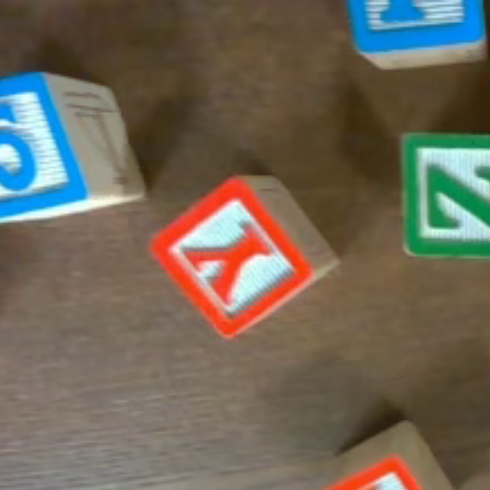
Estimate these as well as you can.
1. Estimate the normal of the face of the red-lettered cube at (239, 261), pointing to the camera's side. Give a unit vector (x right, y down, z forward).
[-0.32, 0.10, -0.94]
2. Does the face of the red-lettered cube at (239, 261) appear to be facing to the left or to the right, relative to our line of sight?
left
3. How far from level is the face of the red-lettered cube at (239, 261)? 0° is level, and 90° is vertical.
1°
